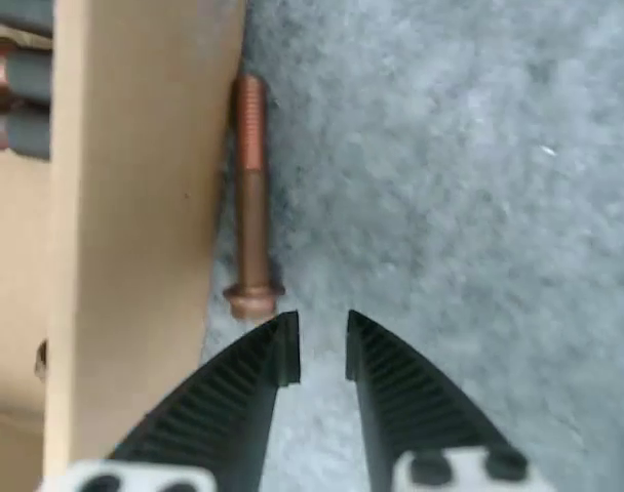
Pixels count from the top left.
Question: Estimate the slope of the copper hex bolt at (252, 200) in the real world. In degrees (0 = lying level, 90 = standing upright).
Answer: 5 deg

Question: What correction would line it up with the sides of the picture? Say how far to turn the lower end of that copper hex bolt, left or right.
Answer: 0 deg

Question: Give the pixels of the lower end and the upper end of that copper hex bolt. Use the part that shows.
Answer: (253, 319) and (251, 75)

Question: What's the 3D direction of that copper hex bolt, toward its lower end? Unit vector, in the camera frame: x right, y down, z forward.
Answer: x=-0.01, y=0.99, z=0.13

